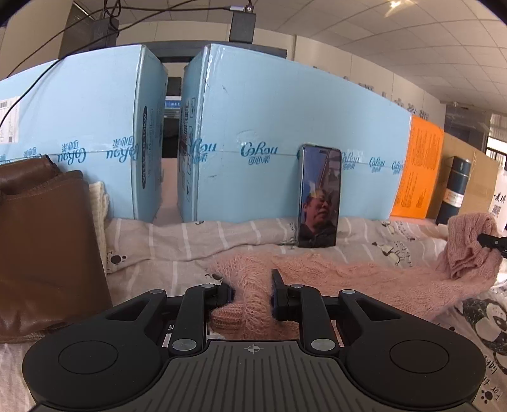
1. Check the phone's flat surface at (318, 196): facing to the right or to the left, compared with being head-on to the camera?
Right.
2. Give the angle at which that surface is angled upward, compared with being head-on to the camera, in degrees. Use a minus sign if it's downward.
-4
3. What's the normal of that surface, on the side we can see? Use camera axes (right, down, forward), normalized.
[0.33, 0.09, -0.94]
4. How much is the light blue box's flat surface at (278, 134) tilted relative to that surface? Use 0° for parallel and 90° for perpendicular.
16°.
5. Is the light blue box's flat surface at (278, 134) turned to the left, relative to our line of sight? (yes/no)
No.
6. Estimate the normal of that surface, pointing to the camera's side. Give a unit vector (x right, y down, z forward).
[0.41, 0.34, -0.85]
